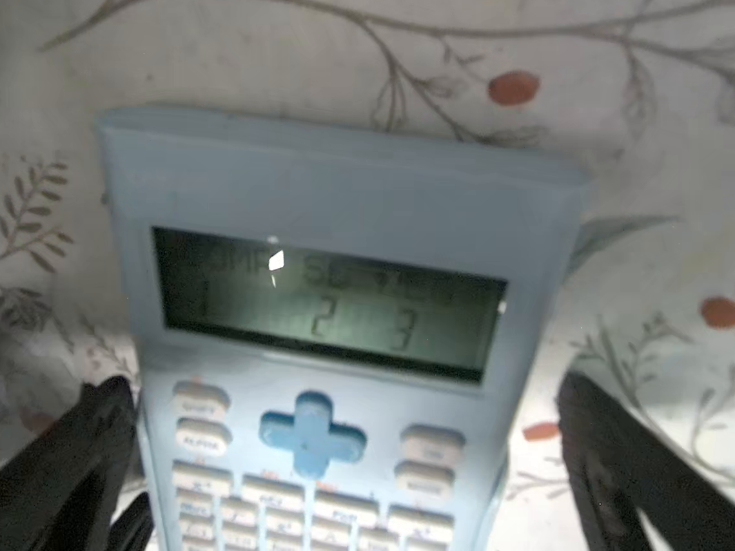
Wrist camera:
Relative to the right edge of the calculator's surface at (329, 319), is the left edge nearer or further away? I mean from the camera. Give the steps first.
Normal (right, down, forward): (-0.10, 0.58, -0.81)
Result: Further away
